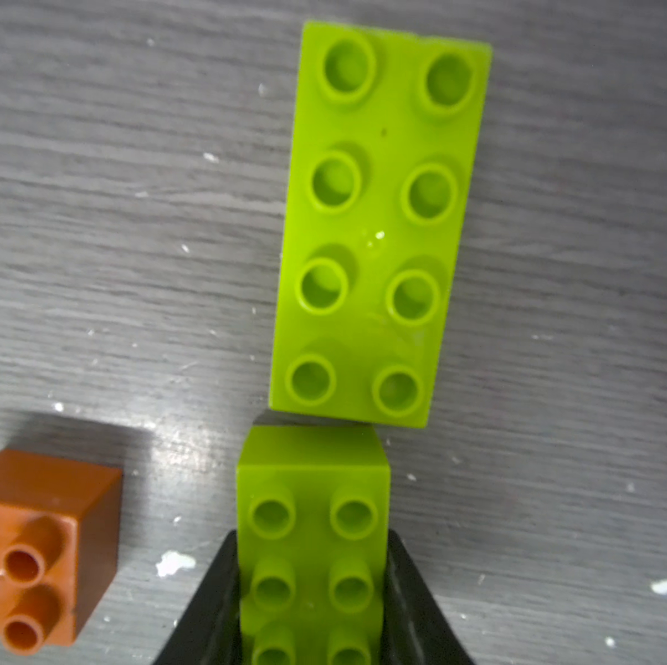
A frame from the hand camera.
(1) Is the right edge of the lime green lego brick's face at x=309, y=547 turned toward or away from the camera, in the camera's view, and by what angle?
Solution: 1 deg away
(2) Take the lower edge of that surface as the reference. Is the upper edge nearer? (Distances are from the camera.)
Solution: yep
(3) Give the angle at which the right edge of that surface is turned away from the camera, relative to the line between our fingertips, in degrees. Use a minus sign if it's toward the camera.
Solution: 2
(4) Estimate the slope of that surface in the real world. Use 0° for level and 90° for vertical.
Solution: 6 deg
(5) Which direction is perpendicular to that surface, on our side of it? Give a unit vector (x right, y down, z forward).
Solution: x=0.08, y=0.10, z=-0.99
